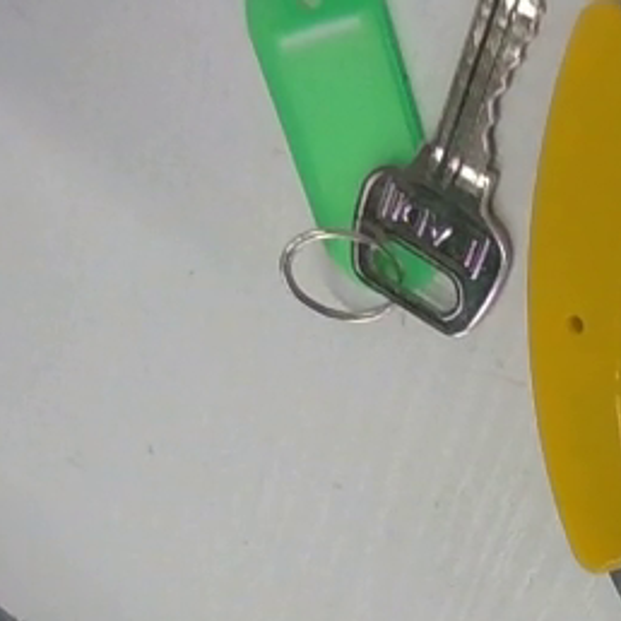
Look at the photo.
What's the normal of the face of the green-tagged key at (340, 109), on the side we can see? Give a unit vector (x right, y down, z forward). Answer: [-0.62, 0.22, -0.75]
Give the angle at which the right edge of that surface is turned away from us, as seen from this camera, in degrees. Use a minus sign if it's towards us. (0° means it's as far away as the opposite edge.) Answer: -37
